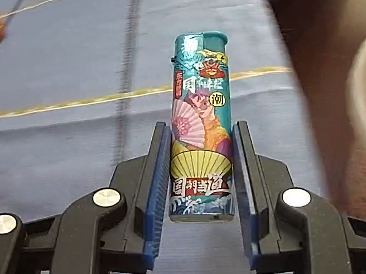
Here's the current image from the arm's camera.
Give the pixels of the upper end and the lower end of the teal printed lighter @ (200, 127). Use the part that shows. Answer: (199, 31) and (202, 222)
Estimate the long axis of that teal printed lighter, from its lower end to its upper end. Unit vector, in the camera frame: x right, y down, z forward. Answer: [0.02, -0.91, 0.42]
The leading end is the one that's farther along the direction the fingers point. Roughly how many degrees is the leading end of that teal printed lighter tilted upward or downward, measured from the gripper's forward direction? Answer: 35 deg up
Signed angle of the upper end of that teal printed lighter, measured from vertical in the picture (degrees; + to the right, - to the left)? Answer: -1
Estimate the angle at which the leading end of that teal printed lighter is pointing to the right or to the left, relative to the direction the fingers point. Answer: 1 deg left
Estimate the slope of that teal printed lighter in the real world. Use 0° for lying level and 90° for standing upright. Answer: 6 deg
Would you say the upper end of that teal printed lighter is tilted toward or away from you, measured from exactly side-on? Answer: away
